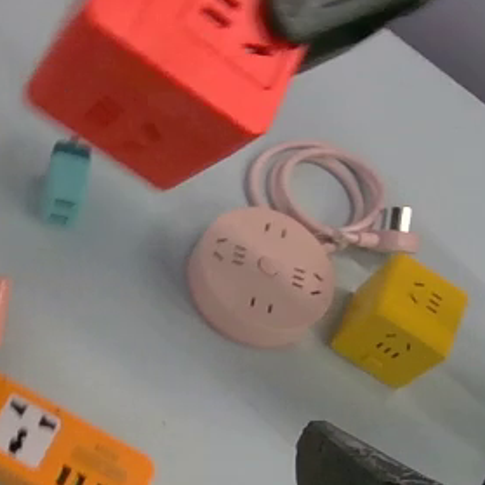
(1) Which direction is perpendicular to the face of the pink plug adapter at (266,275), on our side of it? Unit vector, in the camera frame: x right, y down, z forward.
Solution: [0.39, -0.52, -0.76]
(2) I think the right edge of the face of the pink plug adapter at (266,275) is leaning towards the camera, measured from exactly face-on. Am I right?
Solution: no
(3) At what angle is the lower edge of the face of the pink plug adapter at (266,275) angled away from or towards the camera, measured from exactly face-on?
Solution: towards by 32°
